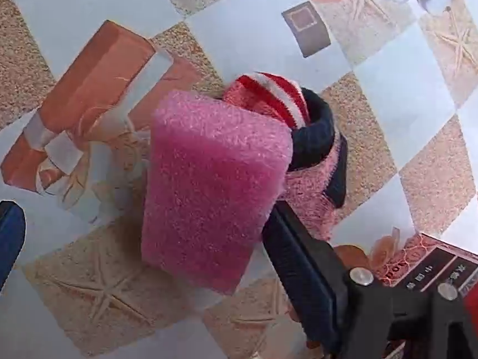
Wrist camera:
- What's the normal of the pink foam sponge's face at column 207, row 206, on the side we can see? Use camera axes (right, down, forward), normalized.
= [-0.19, 0.55, -0.82]
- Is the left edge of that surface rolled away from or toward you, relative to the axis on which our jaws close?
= Away from me
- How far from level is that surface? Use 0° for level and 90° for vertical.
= 35 degrees
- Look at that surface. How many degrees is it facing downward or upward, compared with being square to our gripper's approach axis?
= Downward by 10 degrees
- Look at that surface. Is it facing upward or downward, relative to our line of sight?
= Downward
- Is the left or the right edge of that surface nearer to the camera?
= The right edge
